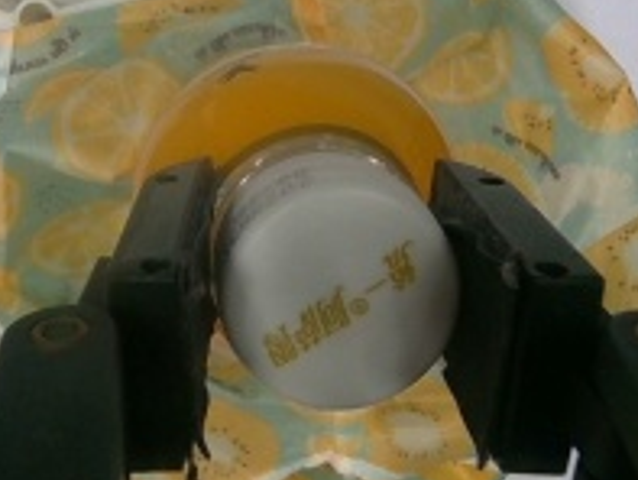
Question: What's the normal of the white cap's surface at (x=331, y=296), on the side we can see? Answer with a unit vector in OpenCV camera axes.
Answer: (0.15, 0.20, -0.97)

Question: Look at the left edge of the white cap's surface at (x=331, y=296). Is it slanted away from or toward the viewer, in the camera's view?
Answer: toward

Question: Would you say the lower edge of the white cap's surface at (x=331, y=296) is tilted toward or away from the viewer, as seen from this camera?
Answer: away

